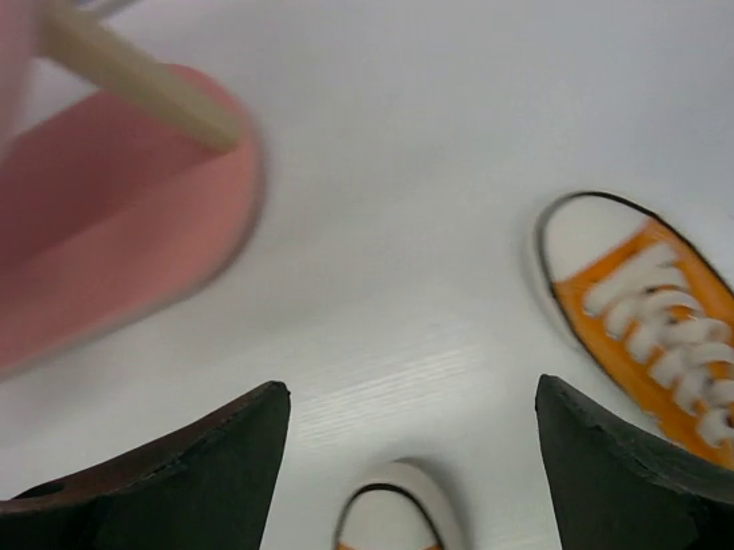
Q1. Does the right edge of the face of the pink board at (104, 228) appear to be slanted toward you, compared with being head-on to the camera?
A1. Yes.

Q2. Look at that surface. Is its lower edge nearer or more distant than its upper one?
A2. Nearer.

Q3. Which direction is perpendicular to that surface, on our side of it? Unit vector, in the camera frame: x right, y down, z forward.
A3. x=-0.38, y=-0.15, z=-0.91

